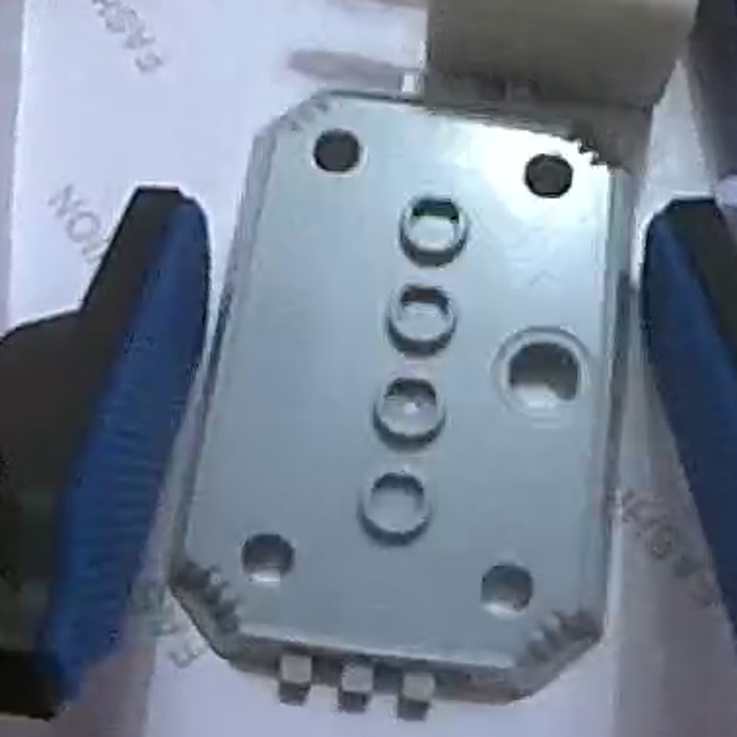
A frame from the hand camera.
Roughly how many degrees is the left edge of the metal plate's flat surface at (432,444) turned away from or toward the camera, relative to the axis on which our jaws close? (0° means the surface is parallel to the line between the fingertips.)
Away from the camera by 1°.
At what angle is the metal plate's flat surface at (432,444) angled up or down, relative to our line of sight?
Up by 10°.
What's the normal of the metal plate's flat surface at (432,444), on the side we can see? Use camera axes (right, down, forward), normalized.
x=-0.03, y=-0.24, z=-0.97
